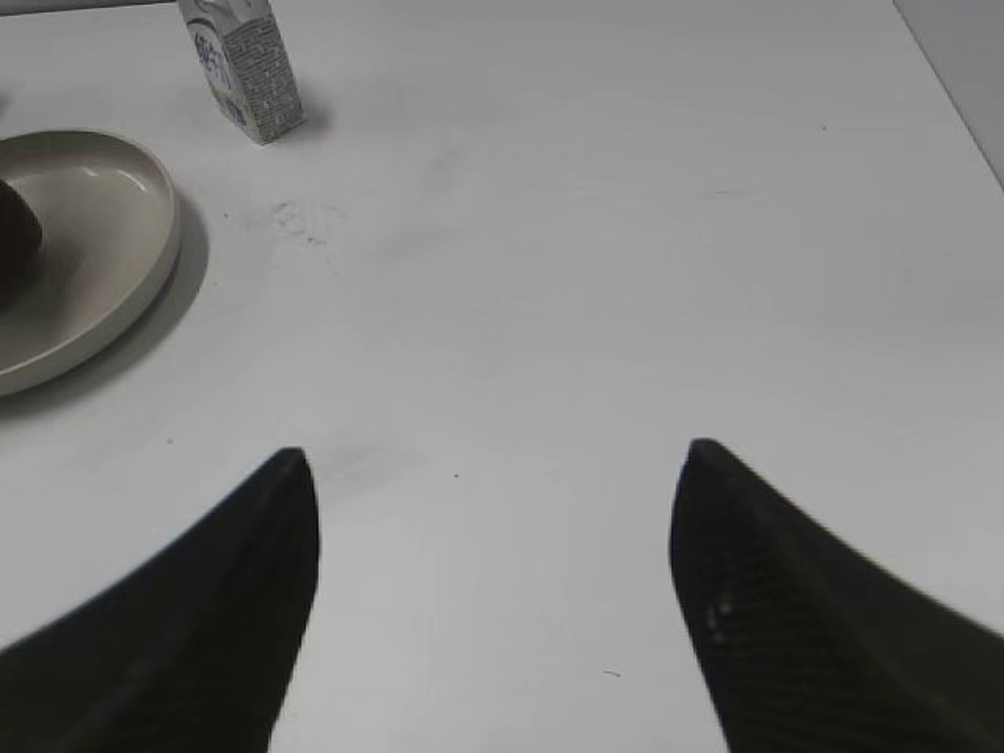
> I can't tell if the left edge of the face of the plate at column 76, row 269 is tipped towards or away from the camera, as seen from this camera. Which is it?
Away.
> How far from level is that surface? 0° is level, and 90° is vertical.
2°.
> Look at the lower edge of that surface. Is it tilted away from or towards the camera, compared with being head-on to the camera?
Towards.
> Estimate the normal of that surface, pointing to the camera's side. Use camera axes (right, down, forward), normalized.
(-0.09, -0.54, -0.84)
